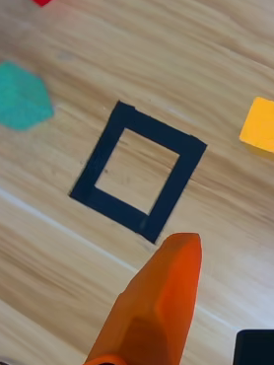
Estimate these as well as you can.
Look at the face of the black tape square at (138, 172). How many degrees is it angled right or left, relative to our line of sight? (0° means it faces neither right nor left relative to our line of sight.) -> 30 degrees left
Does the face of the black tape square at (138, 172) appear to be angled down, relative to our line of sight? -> no
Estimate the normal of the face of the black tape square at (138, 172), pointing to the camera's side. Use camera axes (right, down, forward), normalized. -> [-0.50, -0.18, -0.85]
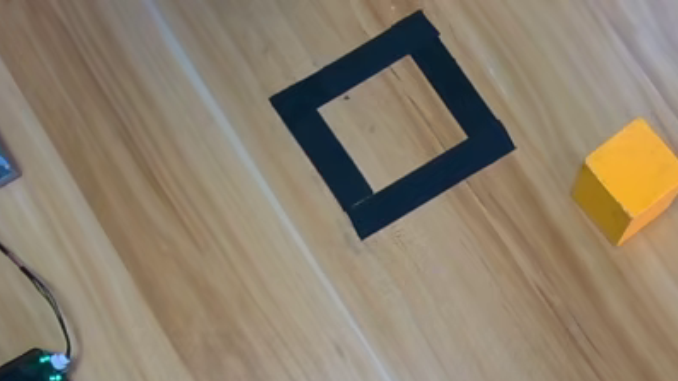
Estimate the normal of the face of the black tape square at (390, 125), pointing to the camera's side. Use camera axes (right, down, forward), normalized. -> [-0.17, -0.42, -0.89]
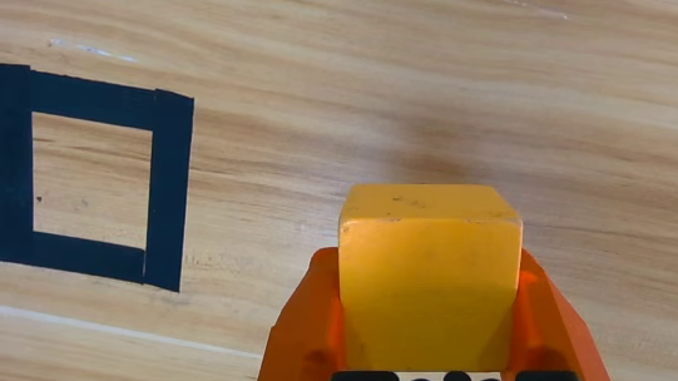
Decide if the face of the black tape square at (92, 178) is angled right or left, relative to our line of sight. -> left
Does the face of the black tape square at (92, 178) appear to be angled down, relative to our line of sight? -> yes
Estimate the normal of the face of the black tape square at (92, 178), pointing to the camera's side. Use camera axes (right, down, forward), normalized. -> [-0.17, 0.15, -0.97]
